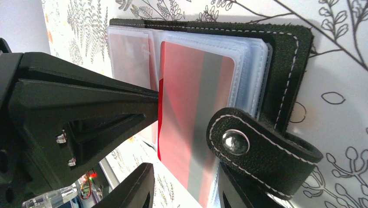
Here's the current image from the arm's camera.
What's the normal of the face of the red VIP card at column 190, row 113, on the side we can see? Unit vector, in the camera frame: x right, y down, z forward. (-0.75, 0.20, -0.63)
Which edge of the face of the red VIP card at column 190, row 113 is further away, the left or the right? Left
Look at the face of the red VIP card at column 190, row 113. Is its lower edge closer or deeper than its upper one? Deeper
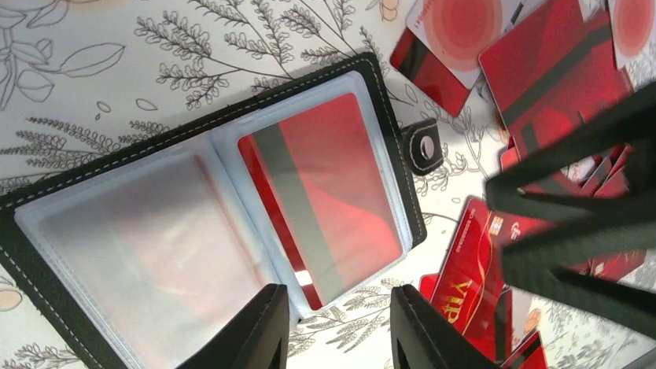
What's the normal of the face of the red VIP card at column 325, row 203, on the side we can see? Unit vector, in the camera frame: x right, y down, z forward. (0.40, 0.21, -0.89)
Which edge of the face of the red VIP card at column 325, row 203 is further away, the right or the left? Right
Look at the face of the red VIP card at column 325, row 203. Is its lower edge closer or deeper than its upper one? Deeper
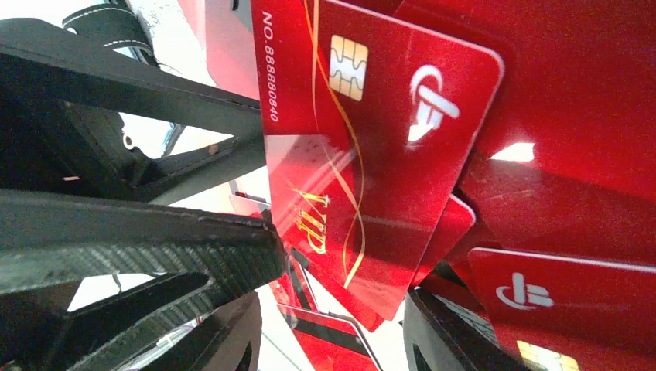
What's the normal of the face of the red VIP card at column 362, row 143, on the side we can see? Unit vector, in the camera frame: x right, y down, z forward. (-0.63, 0.51, -0.59)
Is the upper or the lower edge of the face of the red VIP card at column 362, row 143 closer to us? Upper
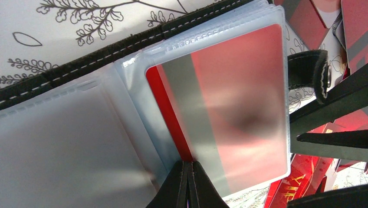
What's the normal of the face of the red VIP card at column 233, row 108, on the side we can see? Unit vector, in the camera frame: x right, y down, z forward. (0.21, 0.43, -0.88)
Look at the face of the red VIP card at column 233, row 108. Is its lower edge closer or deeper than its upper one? Deeper
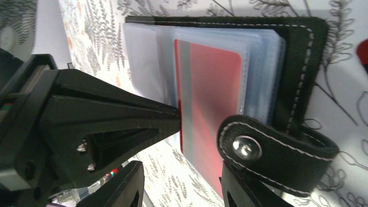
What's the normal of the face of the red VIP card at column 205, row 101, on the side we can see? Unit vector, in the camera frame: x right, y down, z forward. (-0.82, 0.27, -0.50)
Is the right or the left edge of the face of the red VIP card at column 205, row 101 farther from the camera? Left
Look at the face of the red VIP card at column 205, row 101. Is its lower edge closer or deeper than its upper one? Deeper
